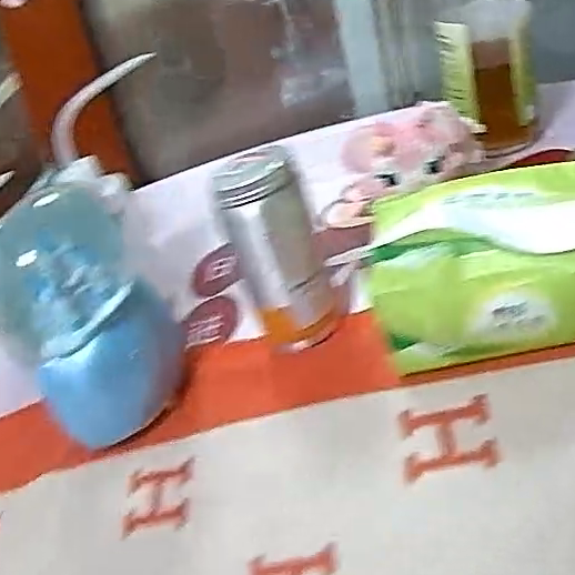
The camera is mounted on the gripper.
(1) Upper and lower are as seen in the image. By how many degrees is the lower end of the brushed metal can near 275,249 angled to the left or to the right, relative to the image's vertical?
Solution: 22° right
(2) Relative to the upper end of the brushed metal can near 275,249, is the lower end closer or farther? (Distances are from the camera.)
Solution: farther
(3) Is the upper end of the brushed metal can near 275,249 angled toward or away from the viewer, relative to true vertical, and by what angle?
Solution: 10° away
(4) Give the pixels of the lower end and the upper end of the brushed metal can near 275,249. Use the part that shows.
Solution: 315,344 and 239,152
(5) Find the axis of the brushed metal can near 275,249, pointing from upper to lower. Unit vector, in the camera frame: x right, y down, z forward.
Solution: (0.39, 0.83, 0.40)
